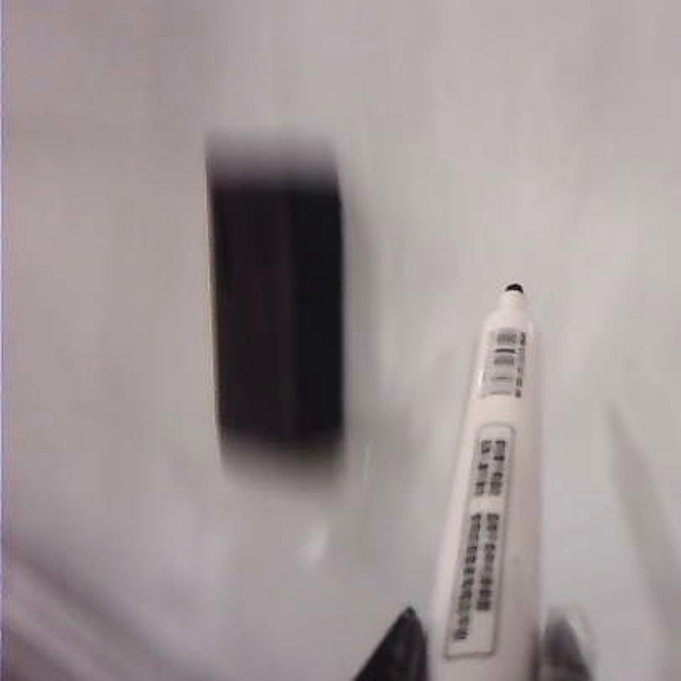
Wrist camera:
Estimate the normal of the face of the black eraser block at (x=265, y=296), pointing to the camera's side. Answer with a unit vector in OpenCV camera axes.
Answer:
(-0.66, 0.13, -0.74)
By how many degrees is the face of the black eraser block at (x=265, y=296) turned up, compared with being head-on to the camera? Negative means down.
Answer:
-7
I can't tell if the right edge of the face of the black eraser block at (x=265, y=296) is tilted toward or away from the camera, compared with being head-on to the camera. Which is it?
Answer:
toward
